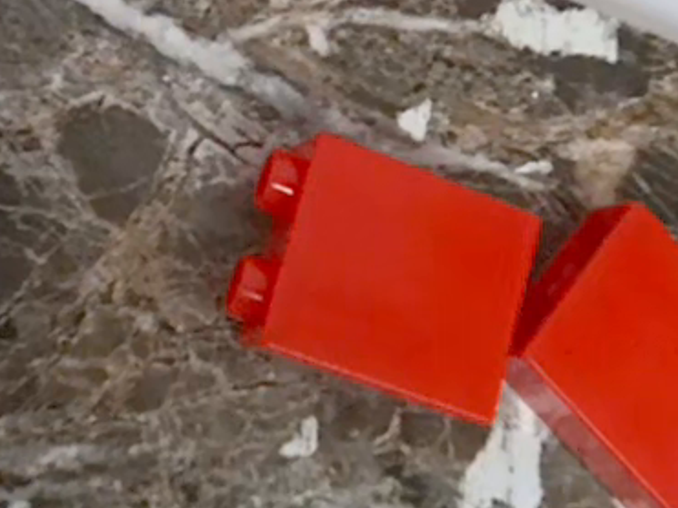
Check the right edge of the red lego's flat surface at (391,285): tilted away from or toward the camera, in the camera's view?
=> away from the camera
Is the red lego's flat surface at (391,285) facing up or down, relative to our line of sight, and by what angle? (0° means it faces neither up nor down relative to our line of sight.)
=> up by 3°
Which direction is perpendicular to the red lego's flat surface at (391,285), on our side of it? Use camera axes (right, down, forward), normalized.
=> [0.30, -0.07, -0.95]
